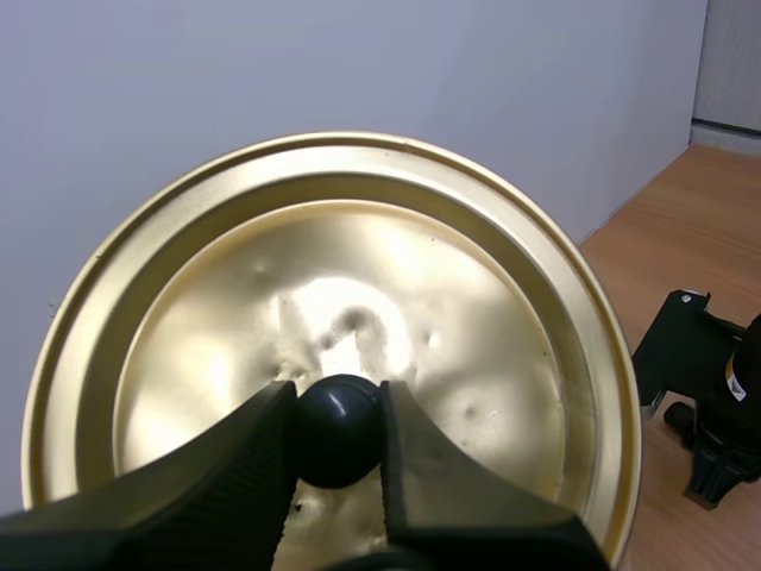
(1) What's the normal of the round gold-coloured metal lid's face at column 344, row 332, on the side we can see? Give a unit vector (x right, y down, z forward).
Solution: x=0.00, y=-0.13, z=-0.99
